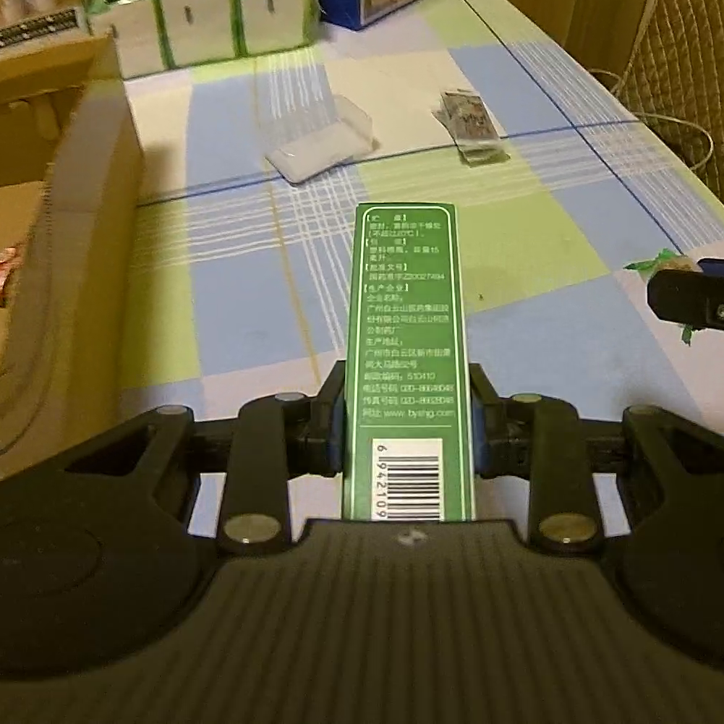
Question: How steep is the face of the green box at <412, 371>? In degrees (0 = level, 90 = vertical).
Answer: 8°

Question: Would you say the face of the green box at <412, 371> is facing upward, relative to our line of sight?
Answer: yes

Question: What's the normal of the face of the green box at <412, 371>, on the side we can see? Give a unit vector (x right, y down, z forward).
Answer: [-0.08, -0.39, -0.92]

